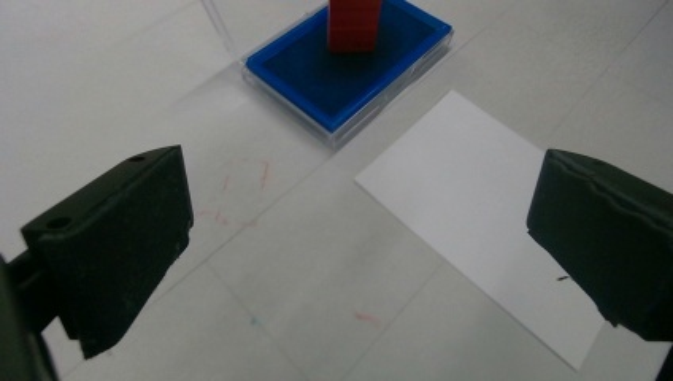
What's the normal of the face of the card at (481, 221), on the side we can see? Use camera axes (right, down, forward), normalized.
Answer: x=0.03, y=-0.46, z=-0.89
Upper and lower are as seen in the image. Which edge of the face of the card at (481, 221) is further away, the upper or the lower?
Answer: upper
